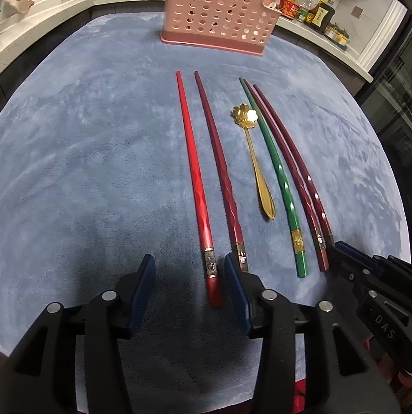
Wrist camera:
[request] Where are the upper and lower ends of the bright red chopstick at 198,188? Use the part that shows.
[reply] 177,71 and 215,306
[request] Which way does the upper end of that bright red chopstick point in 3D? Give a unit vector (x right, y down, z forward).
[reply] [-0.16, -0.94, 0.32]
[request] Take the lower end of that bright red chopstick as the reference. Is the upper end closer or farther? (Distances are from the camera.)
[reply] Farther.
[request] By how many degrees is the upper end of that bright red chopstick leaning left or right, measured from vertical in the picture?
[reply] Left by 9°.
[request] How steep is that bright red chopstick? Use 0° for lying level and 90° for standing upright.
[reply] 0°.
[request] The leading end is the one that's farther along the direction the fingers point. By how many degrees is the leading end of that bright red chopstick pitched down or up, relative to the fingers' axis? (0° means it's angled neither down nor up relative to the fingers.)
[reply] Up by 55°.
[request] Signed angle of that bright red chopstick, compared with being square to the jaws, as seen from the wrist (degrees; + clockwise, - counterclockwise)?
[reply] -9
